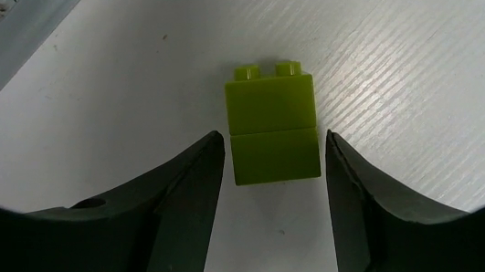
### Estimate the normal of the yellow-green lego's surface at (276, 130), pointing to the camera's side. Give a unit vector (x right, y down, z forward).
(-0.07, 0.19, -0.98)

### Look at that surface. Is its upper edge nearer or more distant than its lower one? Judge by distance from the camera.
Nearer.

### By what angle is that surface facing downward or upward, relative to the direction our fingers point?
Up by 45°.

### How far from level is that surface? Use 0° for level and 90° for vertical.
2°.

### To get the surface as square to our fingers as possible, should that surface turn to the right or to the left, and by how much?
Turn it left by 5°.

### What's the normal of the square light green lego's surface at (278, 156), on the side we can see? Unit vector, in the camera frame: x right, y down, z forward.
(-0.08, 0.20, -0.98)

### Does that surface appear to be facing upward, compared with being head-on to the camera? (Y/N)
N

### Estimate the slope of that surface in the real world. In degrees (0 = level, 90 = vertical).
1°.

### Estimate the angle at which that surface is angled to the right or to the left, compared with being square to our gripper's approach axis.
Right by 4°.

